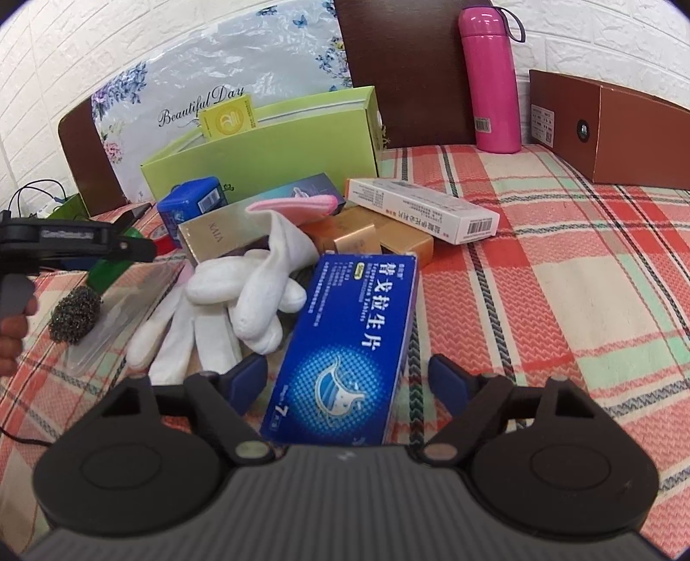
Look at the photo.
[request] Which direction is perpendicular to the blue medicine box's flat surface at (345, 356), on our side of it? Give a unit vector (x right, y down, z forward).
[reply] [-0.24, -0.60, -0.77]
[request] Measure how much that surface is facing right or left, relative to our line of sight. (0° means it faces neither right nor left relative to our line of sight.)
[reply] left by 15 degrees
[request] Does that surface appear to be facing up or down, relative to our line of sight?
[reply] up
